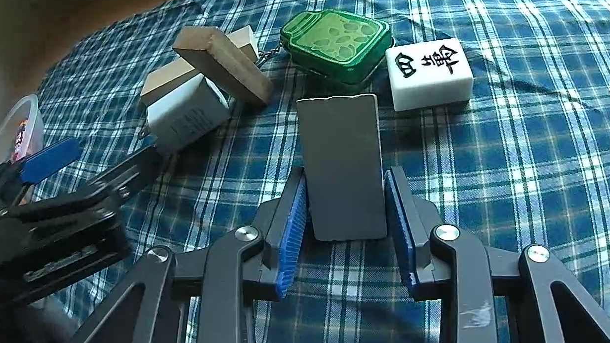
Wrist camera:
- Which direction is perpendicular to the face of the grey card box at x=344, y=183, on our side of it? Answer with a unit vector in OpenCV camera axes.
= x=-0.21, y=0.32, z=-0.92
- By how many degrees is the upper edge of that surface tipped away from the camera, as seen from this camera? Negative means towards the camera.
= -21
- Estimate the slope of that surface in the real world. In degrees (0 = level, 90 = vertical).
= 43°
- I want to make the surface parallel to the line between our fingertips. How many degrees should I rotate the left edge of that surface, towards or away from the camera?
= Turn it 4° towards the camera
